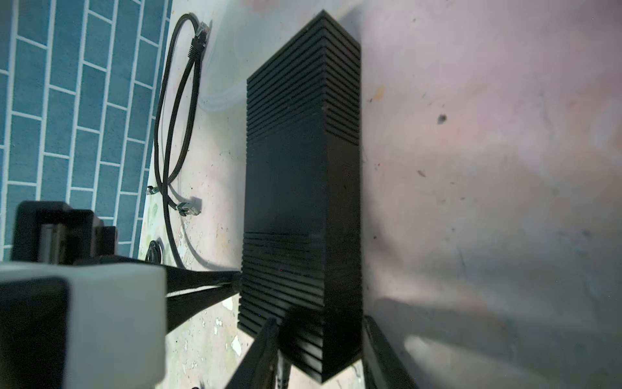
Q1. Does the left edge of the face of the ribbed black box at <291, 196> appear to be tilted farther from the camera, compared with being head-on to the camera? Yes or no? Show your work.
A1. Normal (right, down, forward): (-0.69, -0.12, -0.71)
Result: Yes.

